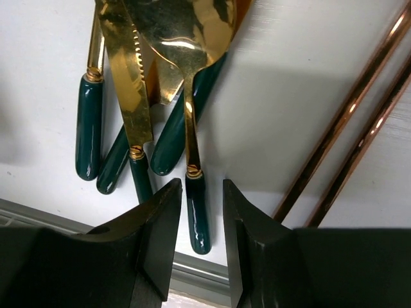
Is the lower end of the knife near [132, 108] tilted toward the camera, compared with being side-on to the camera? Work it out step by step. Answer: Ends: lower [145, 201]; upper [118, 0]
Axis, upper to lower (right, down, forward): (-0.07, 0.76, 0.65)
Result: no
